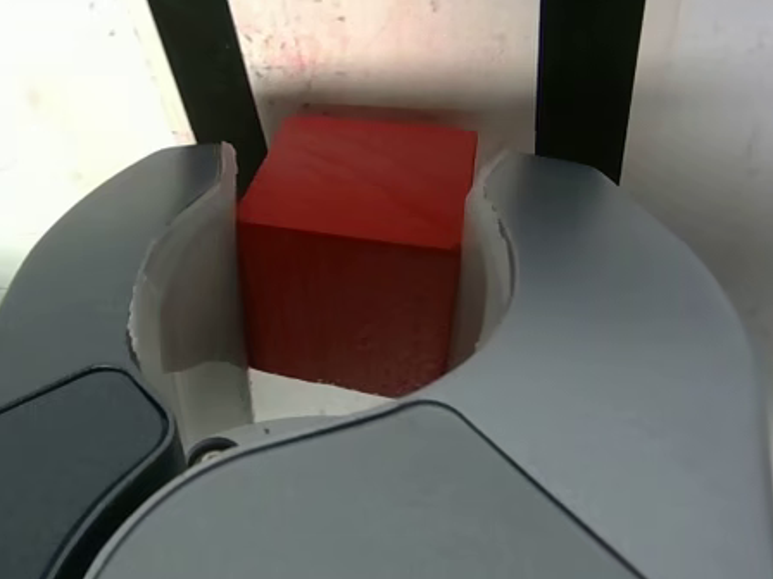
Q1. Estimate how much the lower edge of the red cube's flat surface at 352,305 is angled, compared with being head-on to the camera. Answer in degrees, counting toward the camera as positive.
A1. -38

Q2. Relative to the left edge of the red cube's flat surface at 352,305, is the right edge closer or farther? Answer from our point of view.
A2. Closer

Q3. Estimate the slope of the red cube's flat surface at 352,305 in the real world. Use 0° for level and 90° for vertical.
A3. 13°

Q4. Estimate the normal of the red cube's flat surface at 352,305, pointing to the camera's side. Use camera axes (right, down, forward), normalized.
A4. [-0.13, 0.58, -0.80]

